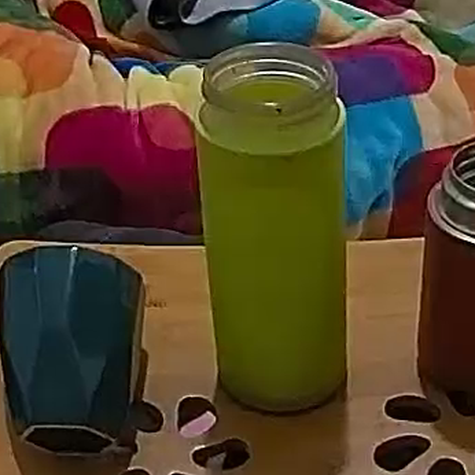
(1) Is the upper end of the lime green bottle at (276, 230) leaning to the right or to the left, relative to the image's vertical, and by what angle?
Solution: To the left by 3 degrees.
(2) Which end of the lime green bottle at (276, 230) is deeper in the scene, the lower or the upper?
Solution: The lower end.
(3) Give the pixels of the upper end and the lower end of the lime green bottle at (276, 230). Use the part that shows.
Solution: (268, 44) and (288, 415)
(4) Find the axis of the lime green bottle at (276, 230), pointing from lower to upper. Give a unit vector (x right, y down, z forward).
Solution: [-0.06, -0.80, -0.60]
